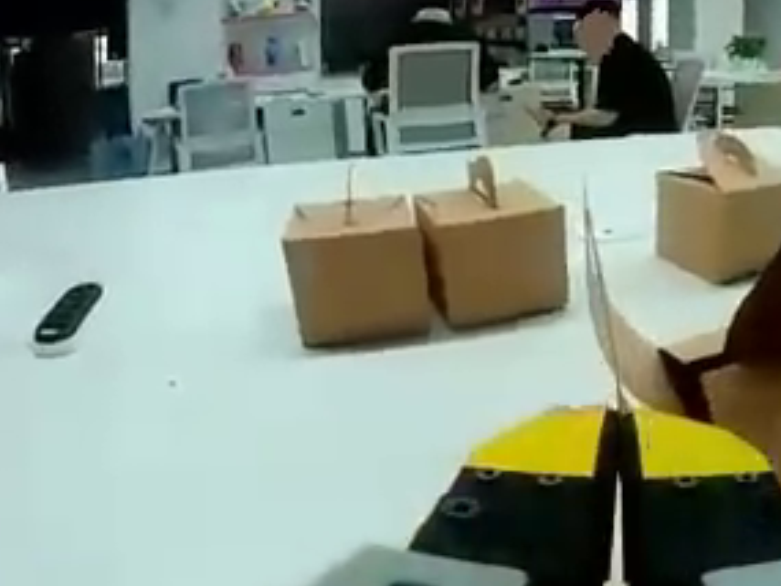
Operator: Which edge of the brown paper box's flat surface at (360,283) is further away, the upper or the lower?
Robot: Lower
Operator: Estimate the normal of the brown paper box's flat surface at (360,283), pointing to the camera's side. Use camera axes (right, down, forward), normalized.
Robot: x=0.07, y=0.37, z=-0.92
